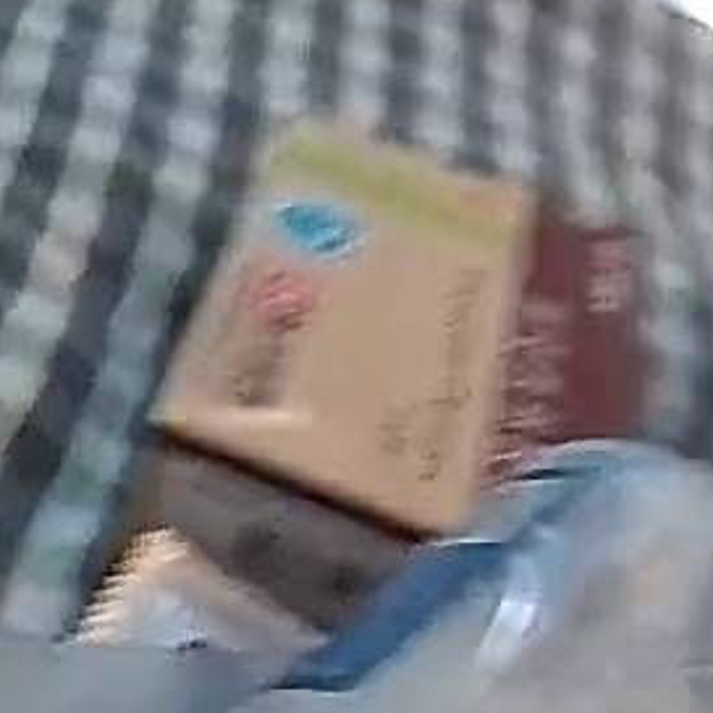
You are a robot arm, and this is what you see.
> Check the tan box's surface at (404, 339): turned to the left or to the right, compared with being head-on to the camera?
To the right
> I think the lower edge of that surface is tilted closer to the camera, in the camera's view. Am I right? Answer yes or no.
Yes
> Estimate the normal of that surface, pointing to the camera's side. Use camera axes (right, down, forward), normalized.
x=0.29, y=-0.75, z=-0.59
